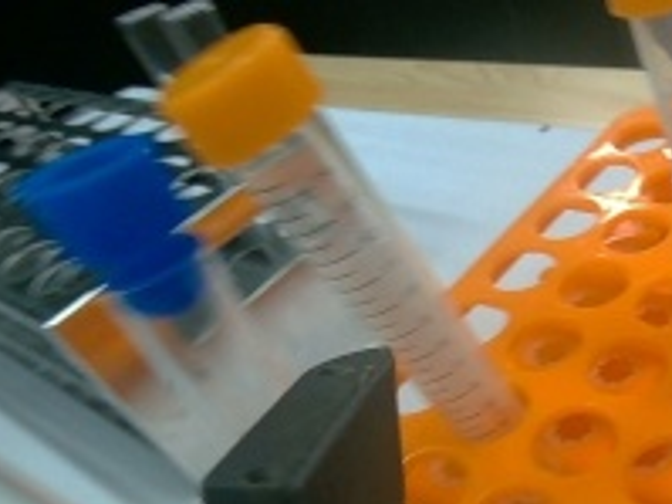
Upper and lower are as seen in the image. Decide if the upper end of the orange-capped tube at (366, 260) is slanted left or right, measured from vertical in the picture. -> left
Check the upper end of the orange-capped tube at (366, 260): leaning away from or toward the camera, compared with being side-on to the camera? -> toward
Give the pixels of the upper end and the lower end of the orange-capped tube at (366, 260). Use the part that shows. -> (206, 52) and (500, 434)
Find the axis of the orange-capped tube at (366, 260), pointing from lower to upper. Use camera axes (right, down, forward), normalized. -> [-0.54, -0.70, -0.46]
